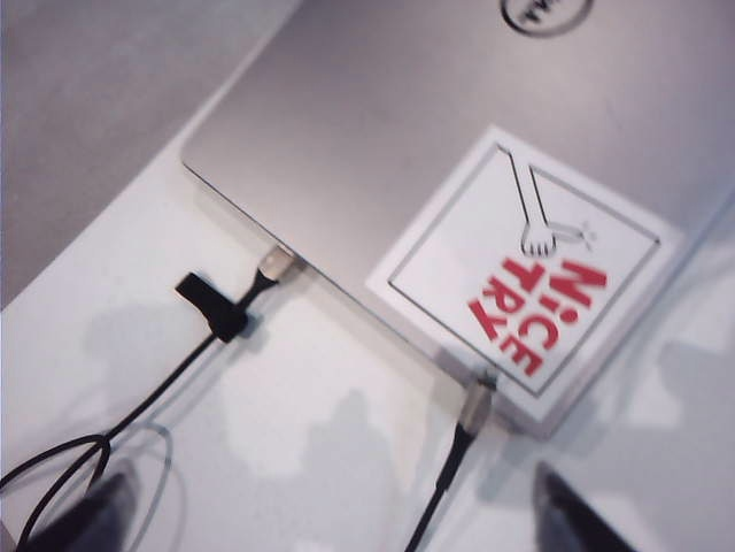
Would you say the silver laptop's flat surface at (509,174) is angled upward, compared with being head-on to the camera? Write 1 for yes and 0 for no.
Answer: 1
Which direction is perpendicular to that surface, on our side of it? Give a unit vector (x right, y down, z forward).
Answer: [-0.29, -0.26, -0.92]
